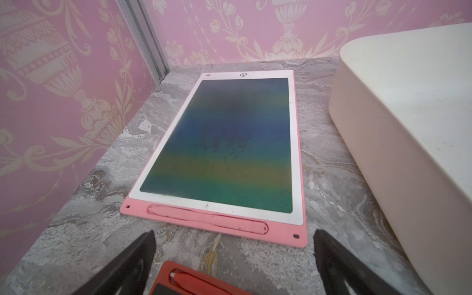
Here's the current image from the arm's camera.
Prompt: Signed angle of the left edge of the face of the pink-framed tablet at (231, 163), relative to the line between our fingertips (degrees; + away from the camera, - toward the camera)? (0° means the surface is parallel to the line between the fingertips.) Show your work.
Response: Normal (right, down, forward): x=-0.12, y=-0.66, z=-0.74
Line between the fingertips: x=1.00, y=0.00, z=0.01
Result: 7

